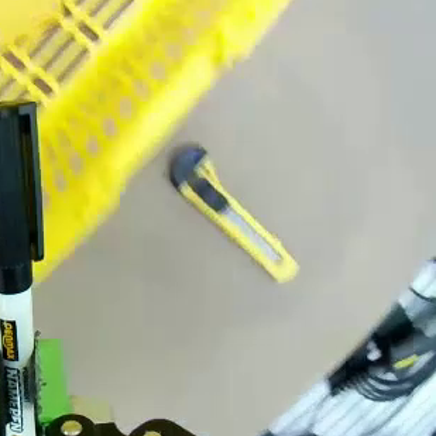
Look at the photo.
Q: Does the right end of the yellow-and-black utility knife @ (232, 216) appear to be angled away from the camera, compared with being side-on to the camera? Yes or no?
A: yes
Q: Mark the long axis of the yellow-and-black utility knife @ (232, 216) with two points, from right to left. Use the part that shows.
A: (291, 278) and (170, 157)
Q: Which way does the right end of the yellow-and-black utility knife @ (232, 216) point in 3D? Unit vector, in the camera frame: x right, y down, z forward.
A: [0.66, 0.62, 0.42]
